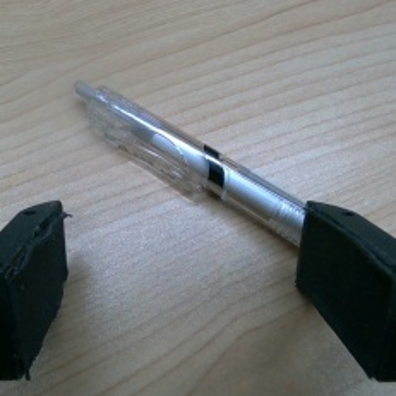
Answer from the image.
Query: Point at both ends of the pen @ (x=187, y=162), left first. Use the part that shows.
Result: (x=68, y=97) and (x=309, y=229)
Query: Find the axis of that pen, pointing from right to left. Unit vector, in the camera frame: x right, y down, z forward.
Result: x=-0.84, y=-0.49, z=0.25
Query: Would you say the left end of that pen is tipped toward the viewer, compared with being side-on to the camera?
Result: No.
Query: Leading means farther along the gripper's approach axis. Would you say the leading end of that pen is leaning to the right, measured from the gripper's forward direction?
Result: No.
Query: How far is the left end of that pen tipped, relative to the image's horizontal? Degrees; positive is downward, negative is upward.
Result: -29
